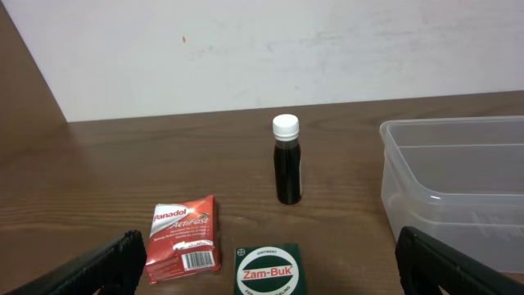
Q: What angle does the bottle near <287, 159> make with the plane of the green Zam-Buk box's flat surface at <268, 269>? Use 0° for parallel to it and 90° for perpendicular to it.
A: 84°.
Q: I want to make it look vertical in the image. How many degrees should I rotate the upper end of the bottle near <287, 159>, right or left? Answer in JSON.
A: {"turn": "right", "degrees": 5}
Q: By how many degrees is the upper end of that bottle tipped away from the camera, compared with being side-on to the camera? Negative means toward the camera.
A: -30
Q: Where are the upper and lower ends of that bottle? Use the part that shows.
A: <284, 114> and <291, 204>
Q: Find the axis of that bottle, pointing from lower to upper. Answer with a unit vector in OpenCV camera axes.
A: (-0.11, -0.89, -0.44)
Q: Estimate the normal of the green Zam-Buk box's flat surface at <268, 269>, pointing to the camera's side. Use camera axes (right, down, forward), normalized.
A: (-0.11, -0.85, -0.52)
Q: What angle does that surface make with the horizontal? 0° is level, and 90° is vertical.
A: 1°.
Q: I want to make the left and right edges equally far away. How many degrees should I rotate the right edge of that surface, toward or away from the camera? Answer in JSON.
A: {"turn": "away", "degrees": 7}
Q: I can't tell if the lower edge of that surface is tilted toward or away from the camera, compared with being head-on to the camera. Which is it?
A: Toward.
